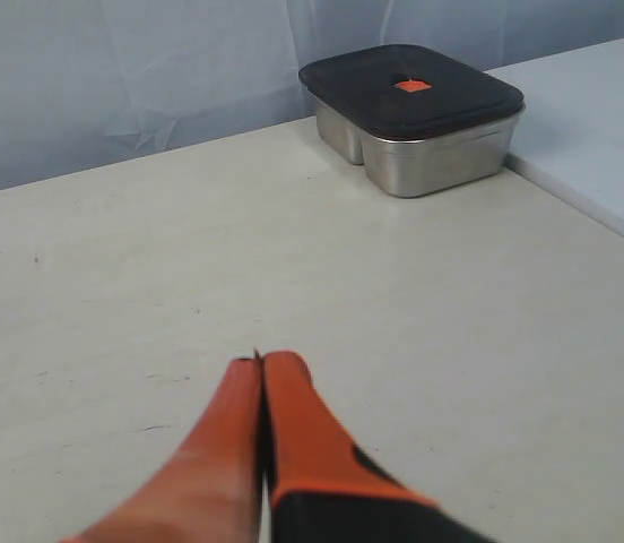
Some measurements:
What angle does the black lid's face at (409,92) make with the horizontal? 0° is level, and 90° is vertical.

0 degrees

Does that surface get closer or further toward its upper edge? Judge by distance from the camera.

Further

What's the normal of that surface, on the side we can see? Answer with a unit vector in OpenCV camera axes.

x=-0.09, y=-0.78, z=-0.62

